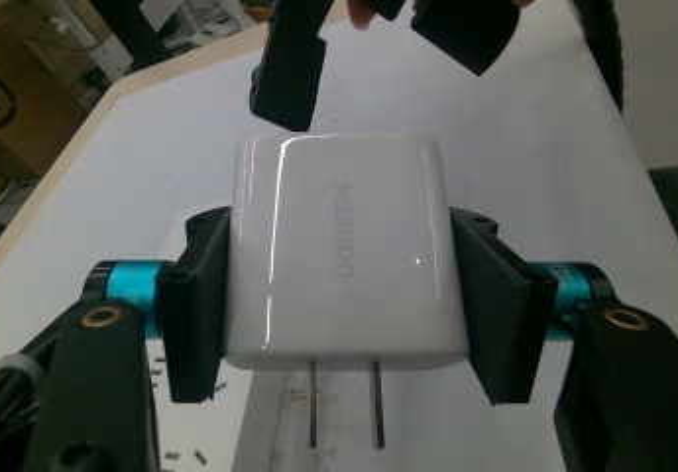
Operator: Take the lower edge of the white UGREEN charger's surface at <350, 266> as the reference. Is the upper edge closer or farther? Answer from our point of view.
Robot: Farther
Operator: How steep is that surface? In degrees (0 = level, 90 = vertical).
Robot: 28°
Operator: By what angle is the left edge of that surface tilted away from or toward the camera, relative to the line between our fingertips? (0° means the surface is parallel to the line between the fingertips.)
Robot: 5° away from the camera
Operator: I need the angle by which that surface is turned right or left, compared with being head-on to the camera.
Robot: 2° right
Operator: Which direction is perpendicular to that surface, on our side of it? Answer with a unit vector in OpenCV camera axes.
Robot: (0.01, -0.36, -0.93)
